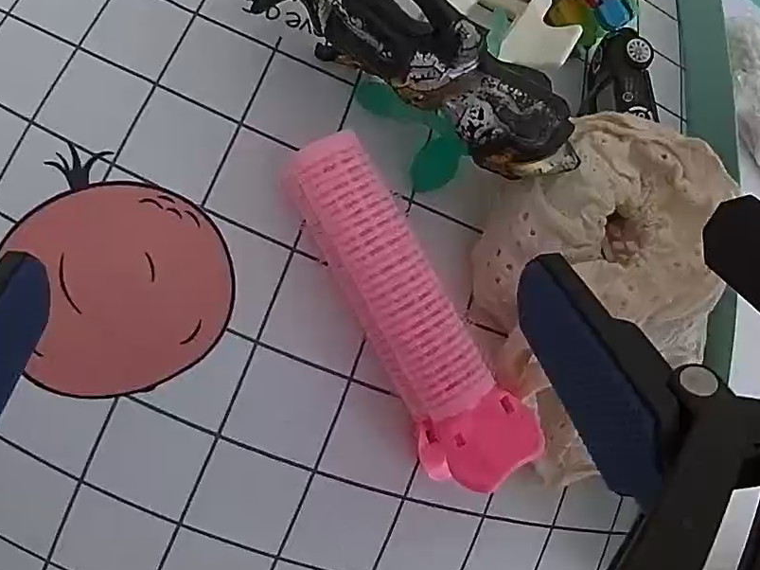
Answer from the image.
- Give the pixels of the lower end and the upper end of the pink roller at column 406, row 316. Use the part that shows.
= column 505, row 483 and column 306, row 146
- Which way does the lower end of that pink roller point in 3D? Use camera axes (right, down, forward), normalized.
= [0.51, 0.86, 0.03]
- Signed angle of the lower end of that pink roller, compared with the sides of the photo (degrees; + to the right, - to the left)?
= 31
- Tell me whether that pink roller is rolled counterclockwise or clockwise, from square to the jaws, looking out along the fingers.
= Counterclockwise
